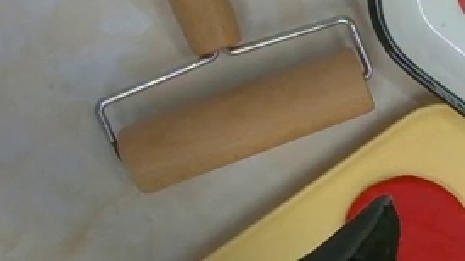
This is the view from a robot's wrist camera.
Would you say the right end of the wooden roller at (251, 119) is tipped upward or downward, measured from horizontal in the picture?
upward

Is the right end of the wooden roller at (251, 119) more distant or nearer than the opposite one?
nearer

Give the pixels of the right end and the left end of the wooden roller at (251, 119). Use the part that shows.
(365, 76) and (125, 167)

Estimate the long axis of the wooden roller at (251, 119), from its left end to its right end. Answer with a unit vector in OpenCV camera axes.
[0.90, -0.37, -0.22]

